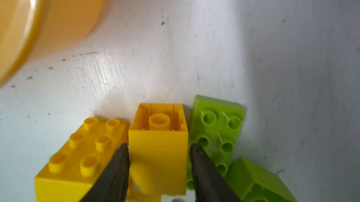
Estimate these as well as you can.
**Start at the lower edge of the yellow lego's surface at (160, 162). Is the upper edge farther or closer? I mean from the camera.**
closer

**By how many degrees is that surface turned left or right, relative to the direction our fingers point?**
3 deg left

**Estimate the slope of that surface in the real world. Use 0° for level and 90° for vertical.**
3 deg

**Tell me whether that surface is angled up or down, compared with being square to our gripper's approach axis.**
up

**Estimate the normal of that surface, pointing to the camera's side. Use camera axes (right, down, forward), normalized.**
[0.10, 0.37, -0.92]

